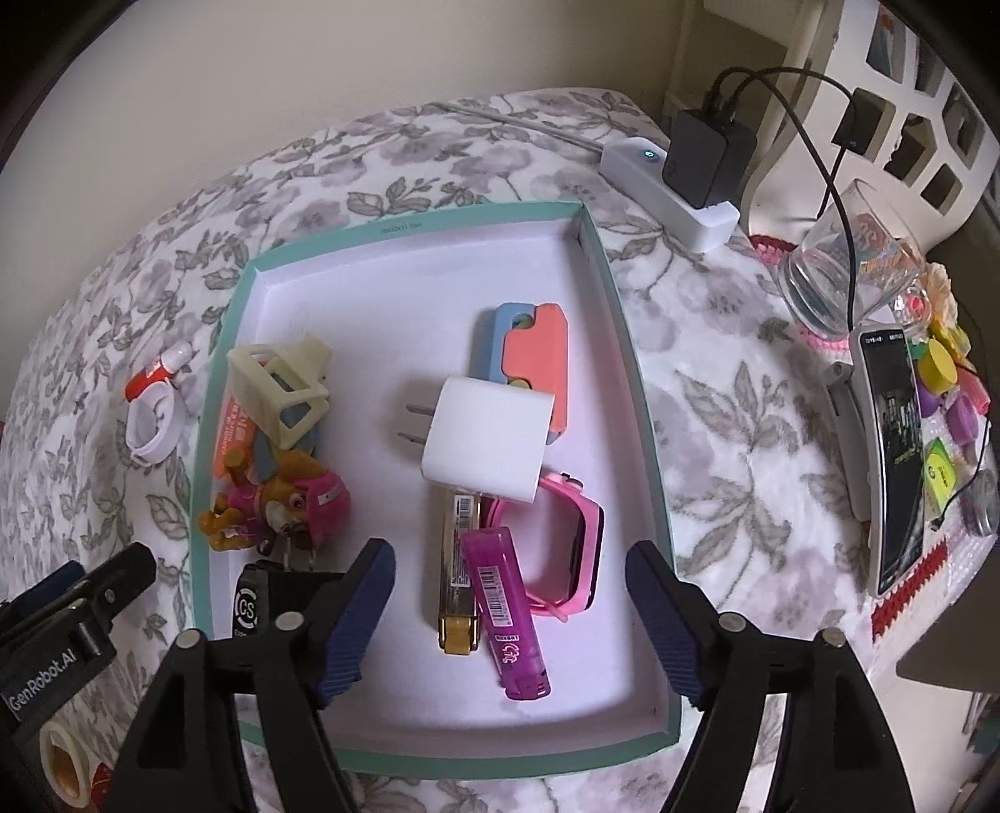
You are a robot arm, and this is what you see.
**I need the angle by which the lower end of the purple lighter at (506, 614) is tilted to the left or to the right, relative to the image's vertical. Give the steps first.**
Ends: lower (532, 700); upper (483, 527)
Result: 16 degrees right.

